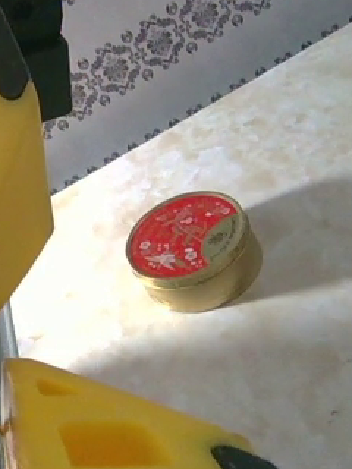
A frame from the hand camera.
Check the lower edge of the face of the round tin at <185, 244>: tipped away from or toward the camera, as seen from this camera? toward
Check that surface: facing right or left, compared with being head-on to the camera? left
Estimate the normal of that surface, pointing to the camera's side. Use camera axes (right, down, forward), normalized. [-0.36, -0.68, -0.63]
